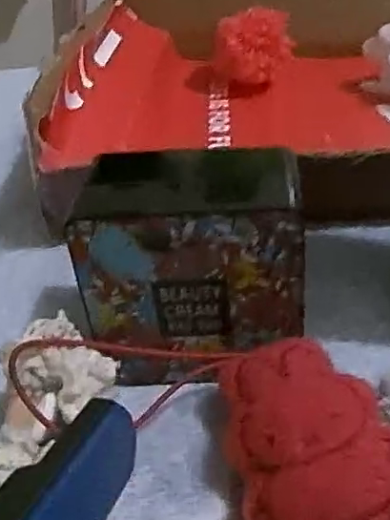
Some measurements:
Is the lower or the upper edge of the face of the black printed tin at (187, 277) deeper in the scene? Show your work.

Normal (right, down, forward): [-0.05, 0.59, -0.81]
Result: Lower.

